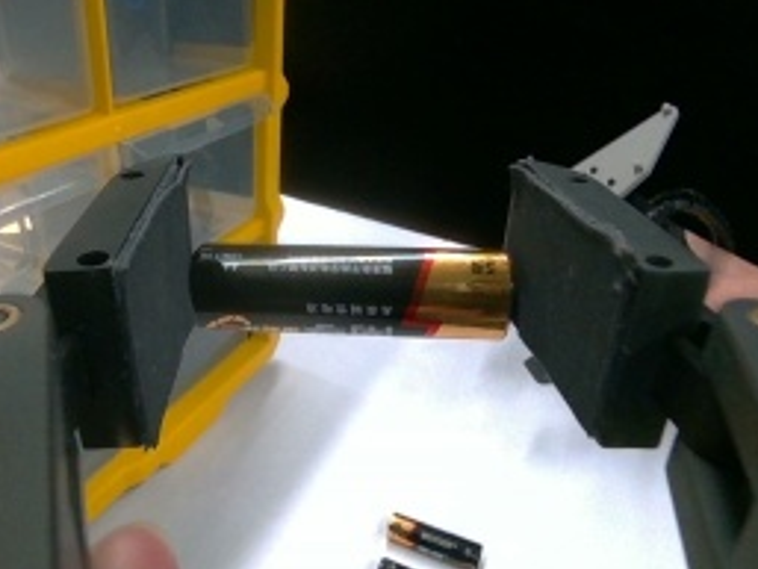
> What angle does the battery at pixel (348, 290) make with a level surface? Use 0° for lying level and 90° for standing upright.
4°
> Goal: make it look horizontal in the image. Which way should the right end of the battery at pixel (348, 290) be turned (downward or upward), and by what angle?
Turn it 2° up
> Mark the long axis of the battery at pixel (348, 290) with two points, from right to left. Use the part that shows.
(509, 296) and (191, 285)
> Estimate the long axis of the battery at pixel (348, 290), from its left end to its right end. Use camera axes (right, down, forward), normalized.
[1.00, 0.03, 0.02]
